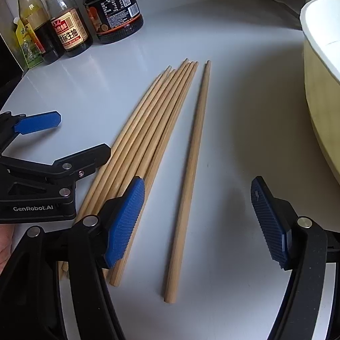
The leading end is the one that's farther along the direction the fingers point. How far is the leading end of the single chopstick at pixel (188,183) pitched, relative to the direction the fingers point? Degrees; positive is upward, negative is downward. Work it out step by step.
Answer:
Ends: upper (209,60); lower (169,303)
Axis, lower to upper (right, down, forward): (0.20, -0.89, 0.42)
Fingers: (0.12, -0.42, 0.90)
Result: 38
